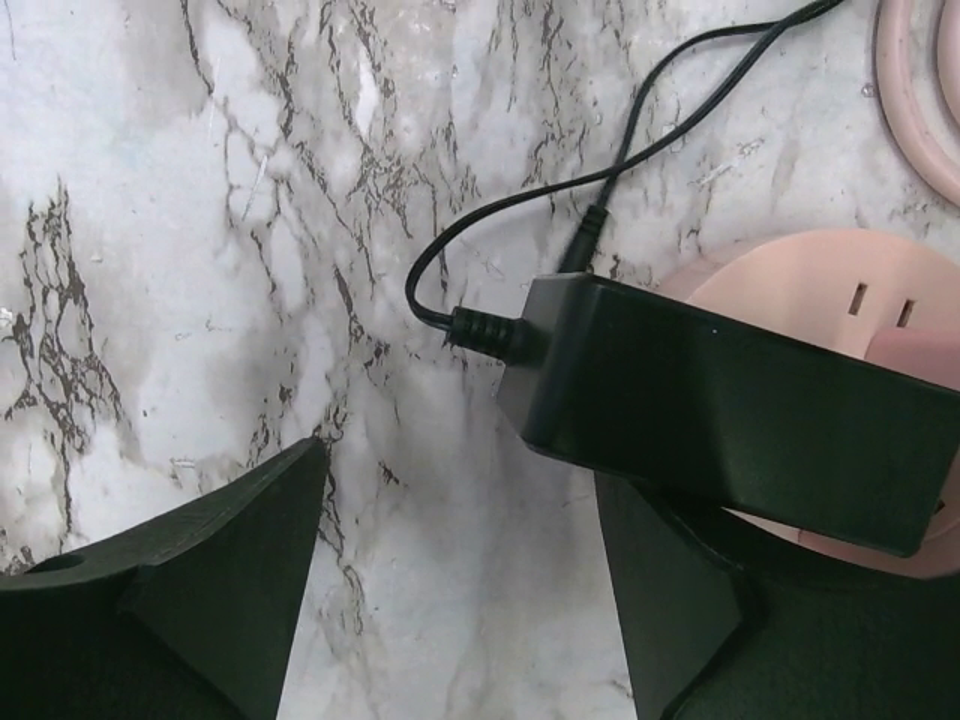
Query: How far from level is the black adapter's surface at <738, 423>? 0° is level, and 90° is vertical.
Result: 1°
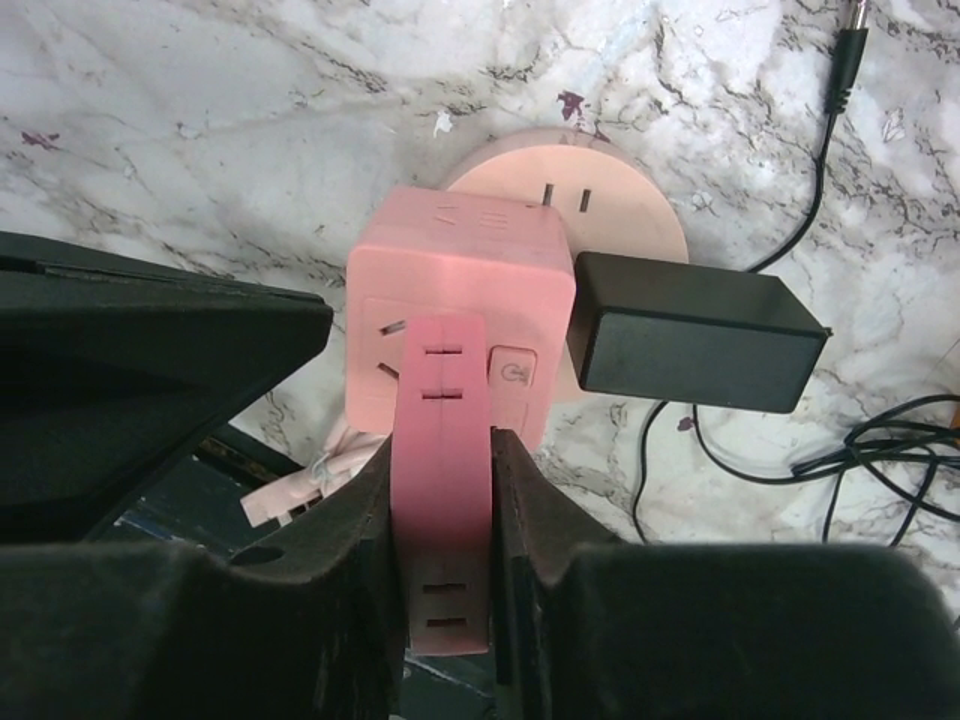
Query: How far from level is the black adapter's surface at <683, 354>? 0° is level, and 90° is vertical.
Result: 4°
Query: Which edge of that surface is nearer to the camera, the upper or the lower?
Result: upper
